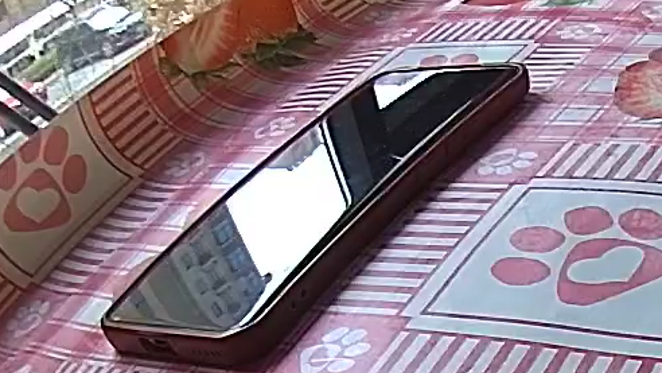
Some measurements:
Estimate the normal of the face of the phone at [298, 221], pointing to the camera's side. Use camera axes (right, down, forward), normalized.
[-0.34, -0.86, -0.39]
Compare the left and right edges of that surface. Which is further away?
left
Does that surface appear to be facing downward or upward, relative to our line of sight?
up
